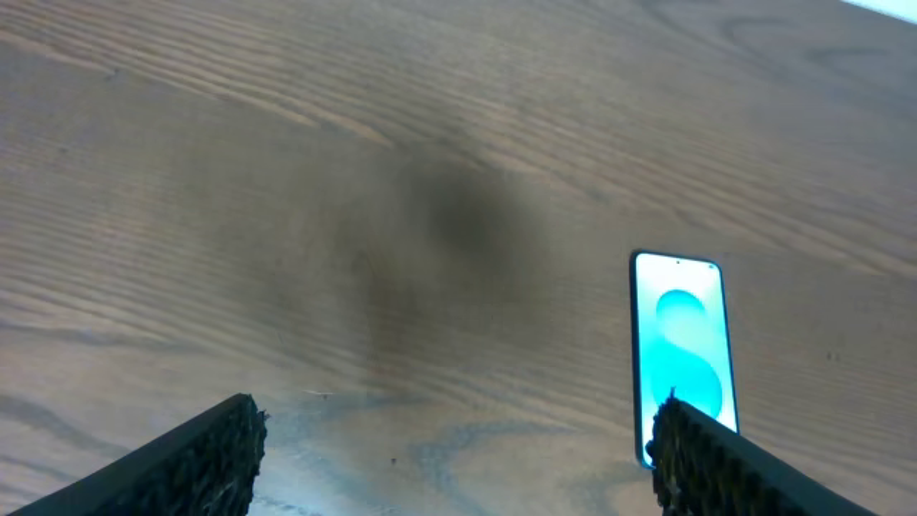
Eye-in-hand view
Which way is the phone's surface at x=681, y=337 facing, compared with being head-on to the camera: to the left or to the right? To the right
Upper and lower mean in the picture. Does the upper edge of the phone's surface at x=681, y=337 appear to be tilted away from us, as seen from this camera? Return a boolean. True
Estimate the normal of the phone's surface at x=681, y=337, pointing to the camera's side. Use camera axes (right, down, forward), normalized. x=0.13, y=-0.32, z=-0.94
